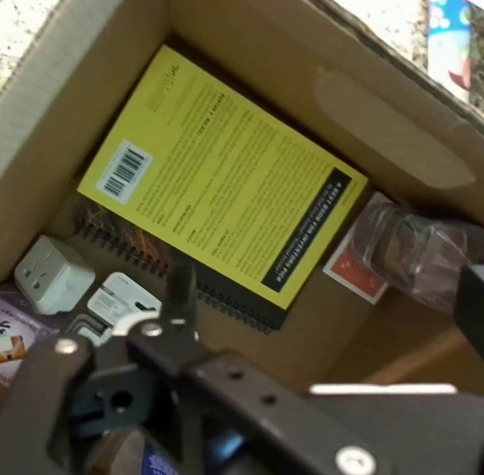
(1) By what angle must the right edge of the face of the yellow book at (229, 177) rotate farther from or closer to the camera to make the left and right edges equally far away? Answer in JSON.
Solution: {"turn": "closer", "degrees": 7}
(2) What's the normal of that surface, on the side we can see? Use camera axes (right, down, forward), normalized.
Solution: x=0.14, y=0.17, z=-0.98
